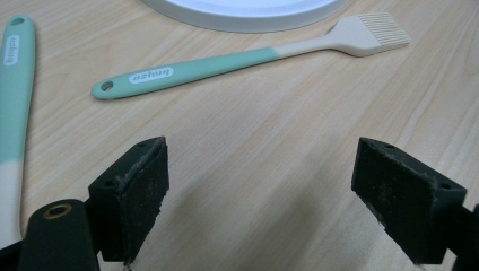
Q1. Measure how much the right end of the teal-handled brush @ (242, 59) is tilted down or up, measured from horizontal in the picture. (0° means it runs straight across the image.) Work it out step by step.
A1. Ends: right (409, 24); left (91, 93)
Result: 12° up

